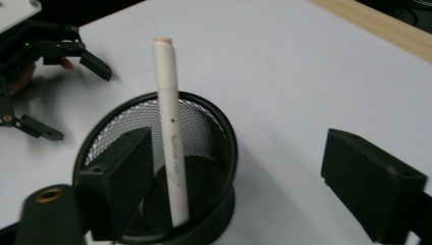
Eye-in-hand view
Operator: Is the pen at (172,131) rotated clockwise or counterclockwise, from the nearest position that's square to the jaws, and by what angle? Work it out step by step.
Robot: Ends: upper (163,39); lower (182,225)
Axis, lower to upper (right, down, forward): [-0.05, -0.96, -0.28]
Fingers: [-0.01, -0.31, 0.95]
Result: 3° CCW
